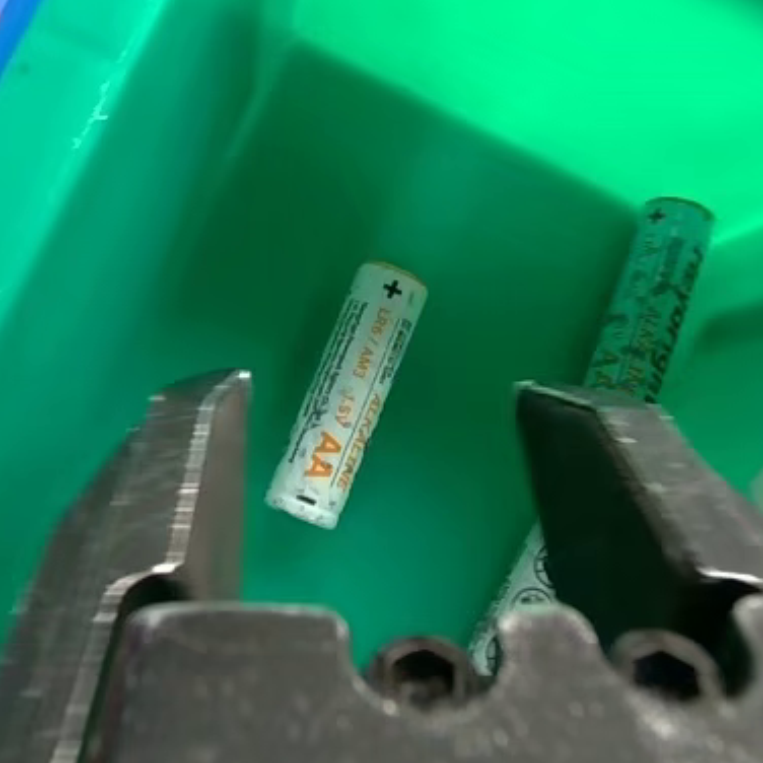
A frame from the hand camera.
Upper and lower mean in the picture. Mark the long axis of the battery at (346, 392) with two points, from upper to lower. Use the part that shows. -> (395, 267) and (297, 517)
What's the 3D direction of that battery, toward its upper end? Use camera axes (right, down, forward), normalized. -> (0.35, -0.92, 0.20)
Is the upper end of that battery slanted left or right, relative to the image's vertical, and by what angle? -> right by 21 degrees
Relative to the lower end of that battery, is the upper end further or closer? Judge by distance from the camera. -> further
